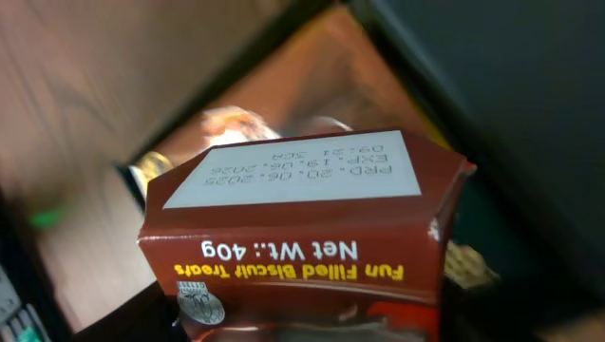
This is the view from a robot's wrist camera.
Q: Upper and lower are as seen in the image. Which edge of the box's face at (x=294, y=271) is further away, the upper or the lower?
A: Lower
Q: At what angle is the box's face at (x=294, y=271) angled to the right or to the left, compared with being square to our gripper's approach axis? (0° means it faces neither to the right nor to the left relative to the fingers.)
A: 7 degrees left
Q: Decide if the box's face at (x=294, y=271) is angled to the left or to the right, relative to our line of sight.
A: Left
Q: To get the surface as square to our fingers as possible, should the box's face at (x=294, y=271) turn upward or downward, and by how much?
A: 0 degrees
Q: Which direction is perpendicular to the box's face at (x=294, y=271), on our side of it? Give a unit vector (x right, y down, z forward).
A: (-0.12, 0.42, -0.90)
